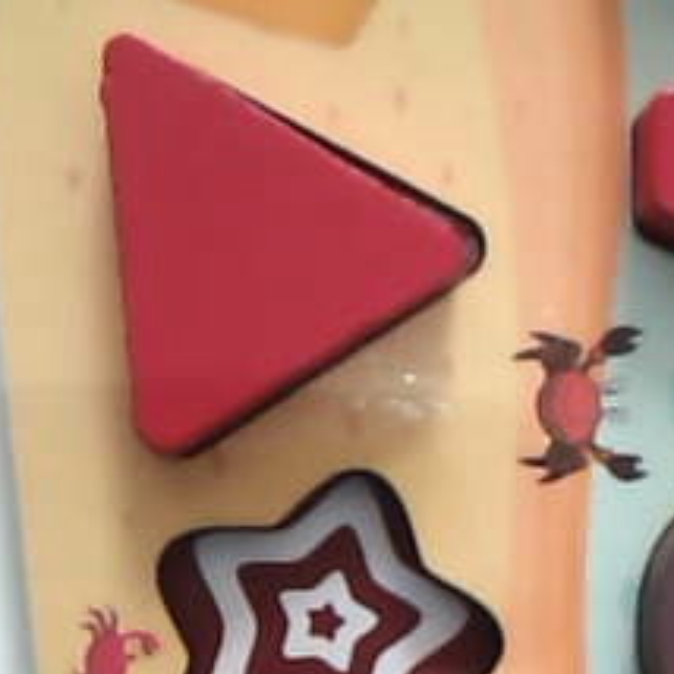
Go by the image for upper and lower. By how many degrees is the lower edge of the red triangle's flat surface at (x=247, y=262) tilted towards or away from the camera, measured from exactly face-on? 8 degrees towards the camera
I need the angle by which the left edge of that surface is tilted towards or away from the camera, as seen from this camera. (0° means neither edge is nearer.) 5 degrees away from the camera
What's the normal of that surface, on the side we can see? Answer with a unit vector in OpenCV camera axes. [-0.02, -0.09, -1.00]
